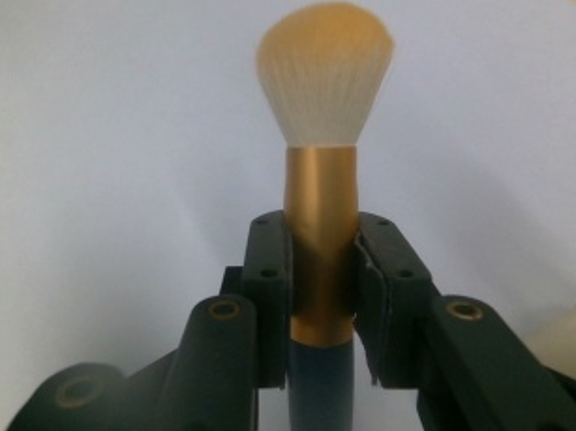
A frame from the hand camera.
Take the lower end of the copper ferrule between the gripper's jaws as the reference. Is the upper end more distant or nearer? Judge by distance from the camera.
nearer

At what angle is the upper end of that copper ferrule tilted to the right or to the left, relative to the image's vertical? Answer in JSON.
{"direction": "none", "degrees": 0}

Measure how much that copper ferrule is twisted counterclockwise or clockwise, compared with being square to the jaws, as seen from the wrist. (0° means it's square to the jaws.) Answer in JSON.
{"direction": "CCW", "degrees": 2}

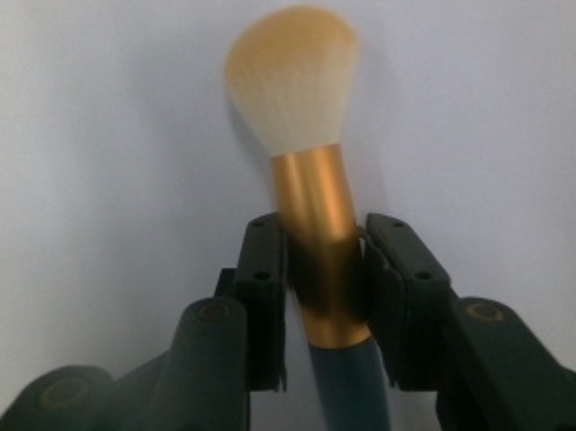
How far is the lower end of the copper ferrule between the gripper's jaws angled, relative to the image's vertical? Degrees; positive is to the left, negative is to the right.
-10

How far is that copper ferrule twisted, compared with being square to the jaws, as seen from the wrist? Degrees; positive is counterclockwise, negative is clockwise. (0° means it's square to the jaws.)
11

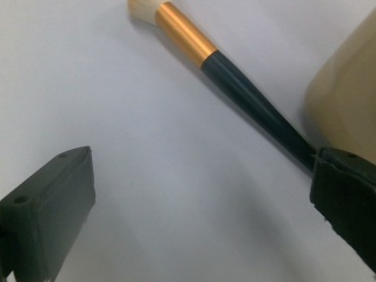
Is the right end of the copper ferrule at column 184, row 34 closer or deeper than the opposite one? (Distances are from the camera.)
closer

